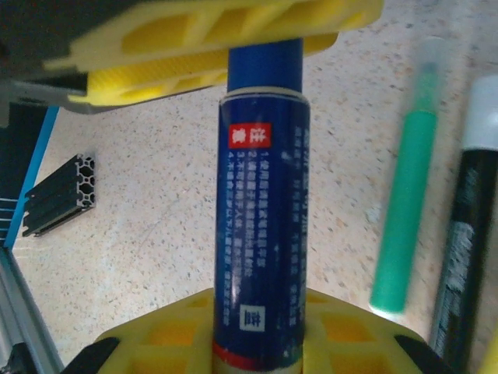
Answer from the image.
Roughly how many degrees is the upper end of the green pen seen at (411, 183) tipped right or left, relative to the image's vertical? Right by 11 degrees
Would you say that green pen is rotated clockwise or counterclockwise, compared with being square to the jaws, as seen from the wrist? Clockwise
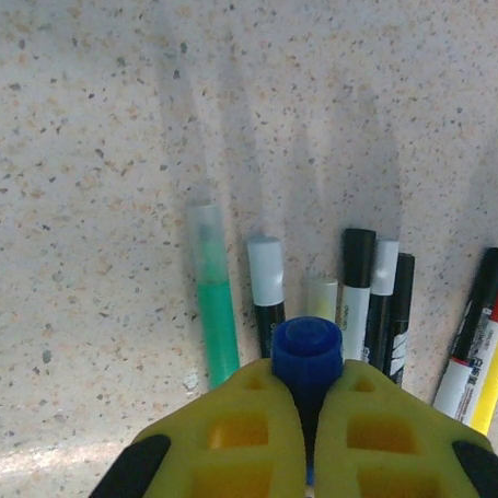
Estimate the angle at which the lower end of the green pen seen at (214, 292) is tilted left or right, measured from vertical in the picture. Right by 8 degrees
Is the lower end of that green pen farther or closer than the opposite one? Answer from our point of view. Farther
